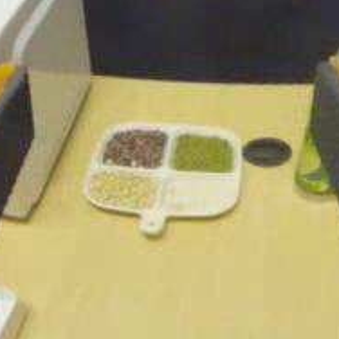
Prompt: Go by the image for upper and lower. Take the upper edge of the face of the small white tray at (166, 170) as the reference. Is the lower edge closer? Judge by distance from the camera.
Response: Yep

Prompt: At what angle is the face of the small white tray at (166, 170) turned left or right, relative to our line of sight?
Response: Left by 1 deg

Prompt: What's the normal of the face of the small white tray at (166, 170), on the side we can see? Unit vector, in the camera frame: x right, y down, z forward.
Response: [-0.02, -0.65, -0.76]

